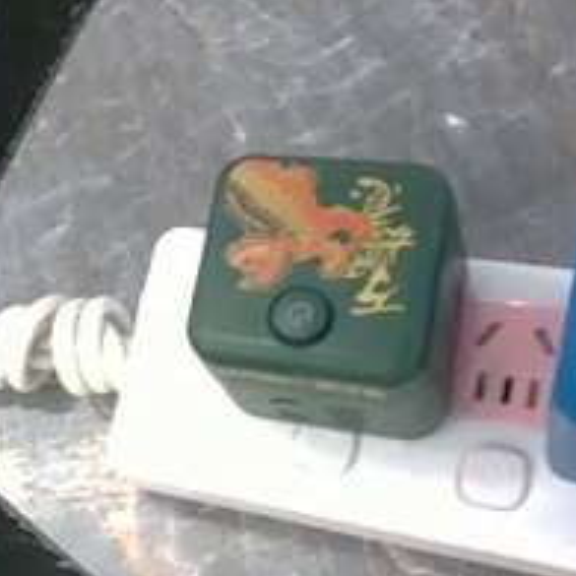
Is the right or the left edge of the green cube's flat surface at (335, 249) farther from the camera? The left edge
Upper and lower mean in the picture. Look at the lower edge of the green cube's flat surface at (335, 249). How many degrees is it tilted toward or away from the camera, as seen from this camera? 21° toward the camera
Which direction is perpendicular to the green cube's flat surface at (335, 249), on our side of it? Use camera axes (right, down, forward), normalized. (-0.17, -0.33, -0.93)
